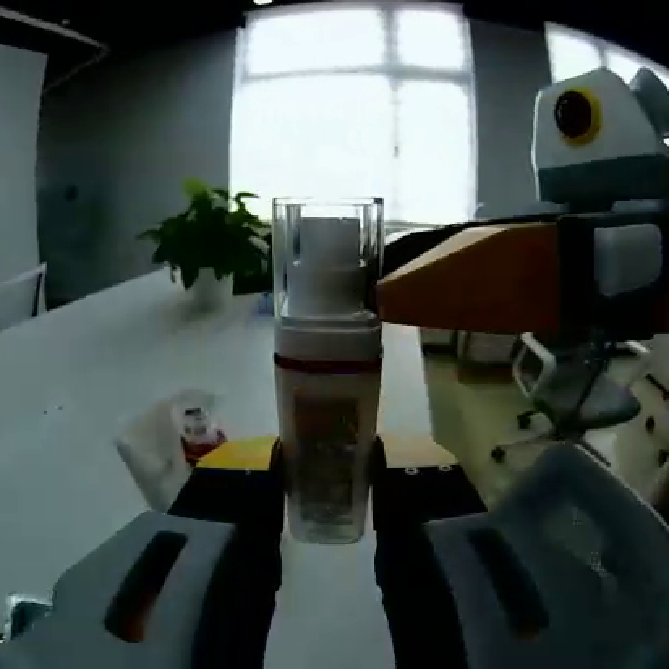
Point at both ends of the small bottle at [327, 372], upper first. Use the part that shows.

[326, 198] and [326, 543]

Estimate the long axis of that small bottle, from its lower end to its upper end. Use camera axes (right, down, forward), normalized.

[0.00, -0.96, -0.27]

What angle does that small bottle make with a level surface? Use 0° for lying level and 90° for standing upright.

83 deg.

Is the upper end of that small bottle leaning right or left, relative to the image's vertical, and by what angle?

0 deg.

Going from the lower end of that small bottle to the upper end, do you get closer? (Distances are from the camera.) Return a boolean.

True

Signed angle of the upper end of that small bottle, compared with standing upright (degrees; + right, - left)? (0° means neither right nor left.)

-1

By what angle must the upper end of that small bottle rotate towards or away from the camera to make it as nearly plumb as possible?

Turn it 7 deg towards the camera.

